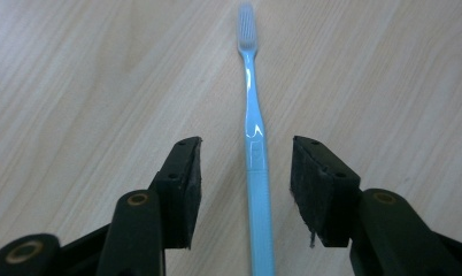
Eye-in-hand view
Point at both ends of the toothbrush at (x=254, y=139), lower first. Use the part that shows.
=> (x=264, y=275) and (x=245, y=3)
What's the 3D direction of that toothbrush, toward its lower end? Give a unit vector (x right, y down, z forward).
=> [0.06, 0.99, -0.14]
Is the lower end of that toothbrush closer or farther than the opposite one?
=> closer
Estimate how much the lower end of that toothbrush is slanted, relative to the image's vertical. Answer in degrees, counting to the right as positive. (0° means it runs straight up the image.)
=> 4
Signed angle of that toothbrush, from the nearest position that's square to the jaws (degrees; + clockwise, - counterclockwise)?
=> -3
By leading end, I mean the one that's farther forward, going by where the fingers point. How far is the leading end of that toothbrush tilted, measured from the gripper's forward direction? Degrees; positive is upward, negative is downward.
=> 64
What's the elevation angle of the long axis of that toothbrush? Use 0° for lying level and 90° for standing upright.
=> 0°
